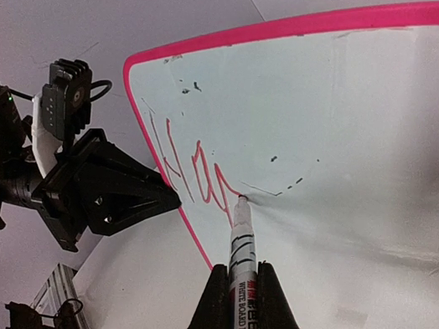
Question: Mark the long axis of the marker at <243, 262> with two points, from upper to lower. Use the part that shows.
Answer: <241, 196> and <245, 328>

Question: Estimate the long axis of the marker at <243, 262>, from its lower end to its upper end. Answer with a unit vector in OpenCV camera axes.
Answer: [0.07, -0.30, 0.95]

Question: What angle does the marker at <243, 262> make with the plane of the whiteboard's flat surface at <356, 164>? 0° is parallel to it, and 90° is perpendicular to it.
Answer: 43°

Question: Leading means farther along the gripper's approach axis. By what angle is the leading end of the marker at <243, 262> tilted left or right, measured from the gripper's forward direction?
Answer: left by 1°

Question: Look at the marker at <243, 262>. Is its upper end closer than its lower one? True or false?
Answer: false

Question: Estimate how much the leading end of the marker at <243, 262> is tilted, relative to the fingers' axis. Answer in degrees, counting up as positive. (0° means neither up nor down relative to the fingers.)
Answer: -16

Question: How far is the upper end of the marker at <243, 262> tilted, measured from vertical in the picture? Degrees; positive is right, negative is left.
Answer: -1

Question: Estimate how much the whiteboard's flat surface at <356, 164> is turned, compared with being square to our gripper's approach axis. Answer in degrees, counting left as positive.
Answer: 40

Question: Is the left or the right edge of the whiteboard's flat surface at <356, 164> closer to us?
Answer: right

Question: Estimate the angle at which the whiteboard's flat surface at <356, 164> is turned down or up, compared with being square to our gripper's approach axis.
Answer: down by 10°

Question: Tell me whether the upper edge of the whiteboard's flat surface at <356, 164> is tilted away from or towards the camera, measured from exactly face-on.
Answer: towards

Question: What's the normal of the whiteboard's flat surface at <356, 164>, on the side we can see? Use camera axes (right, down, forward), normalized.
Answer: [-0.68, 0.53, -0.51]

